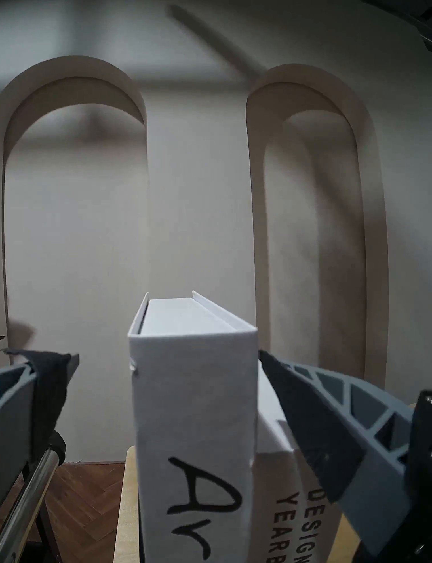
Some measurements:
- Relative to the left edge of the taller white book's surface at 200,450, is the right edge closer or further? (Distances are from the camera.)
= further
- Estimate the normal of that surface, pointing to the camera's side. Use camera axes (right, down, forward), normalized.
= x=0.22, y=0.05, z=-0.97
